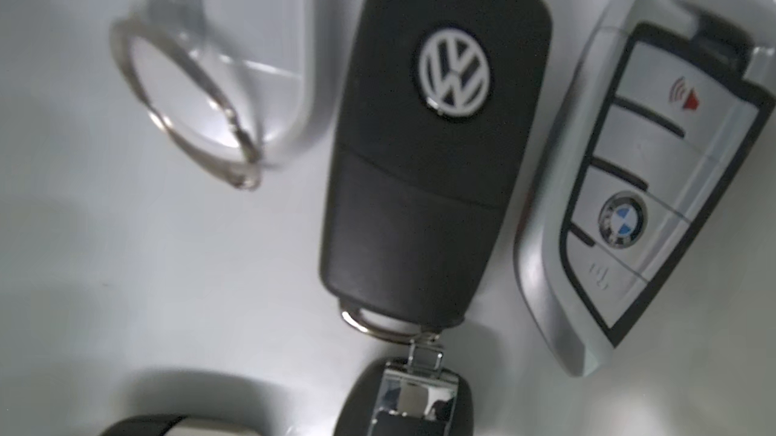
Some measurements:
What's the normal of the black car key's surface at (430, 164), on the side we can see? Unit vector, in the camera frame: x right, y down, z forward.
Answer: [-0.08, -0.02, -1.00]
